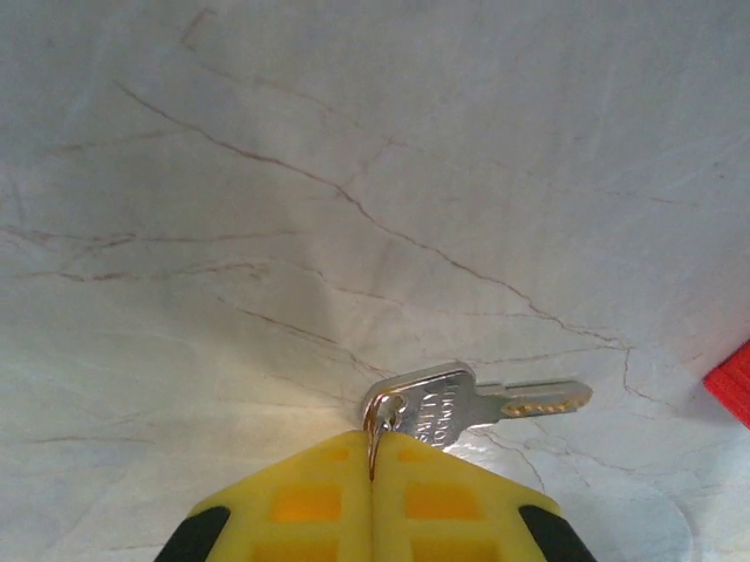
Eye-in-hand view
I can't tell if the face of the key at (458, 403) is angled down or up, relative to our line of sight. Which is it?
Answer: Down.
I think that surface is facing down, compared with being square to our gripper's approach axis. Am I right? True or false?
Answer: True.
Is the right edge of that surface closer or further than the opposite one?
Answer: Further.
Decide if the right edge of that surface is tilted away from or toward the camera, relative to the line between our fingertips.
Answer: Away.
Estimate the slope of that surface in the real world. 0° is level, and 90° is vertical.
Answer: 2°.
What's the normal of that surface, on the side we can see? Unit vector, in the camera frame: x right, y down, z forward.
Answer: x=0.27, y=0.57, z=-0.78
